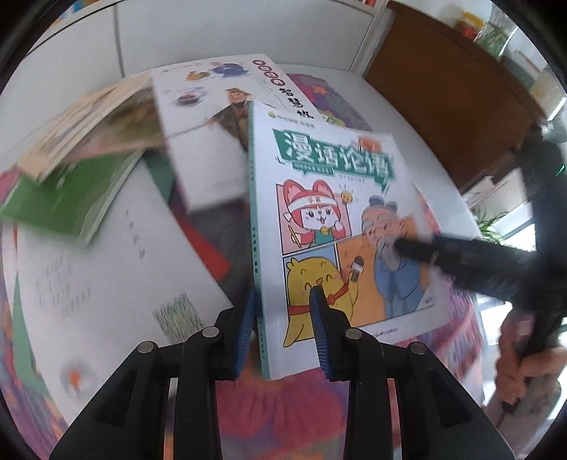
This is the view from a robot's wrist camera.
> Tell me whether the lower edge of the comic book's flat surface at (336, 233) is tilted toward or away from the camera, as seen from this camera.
Toward
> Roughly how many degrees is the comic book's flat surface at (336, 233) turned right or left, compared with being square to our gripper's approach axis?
19 degrees right
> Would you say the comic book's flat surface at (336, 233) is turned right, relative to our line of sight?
Yes
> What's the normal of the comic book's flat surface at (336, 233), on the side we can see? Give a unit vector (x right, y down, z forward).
(0.30, -0.37, -0.88)
